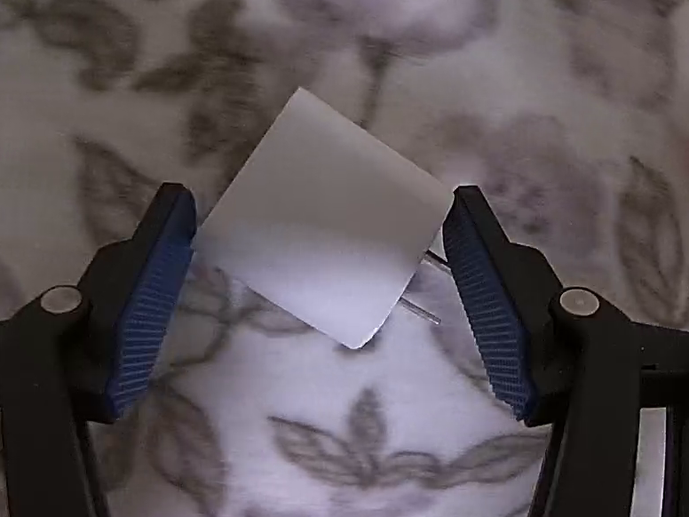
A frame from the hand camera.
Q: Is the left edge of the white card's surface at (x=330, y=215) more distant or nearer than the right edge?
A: Nearer
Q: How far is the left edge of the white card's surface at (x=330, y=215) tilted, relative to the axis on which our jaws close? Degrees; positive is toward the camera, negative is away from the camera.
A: 6
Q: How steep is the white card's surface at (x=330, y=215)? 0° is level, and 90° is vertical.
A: 4 deg
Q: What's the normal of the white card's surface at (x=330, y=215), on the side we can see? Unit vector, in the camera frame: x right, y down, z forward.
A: [0.18, 0.01, -0.98]
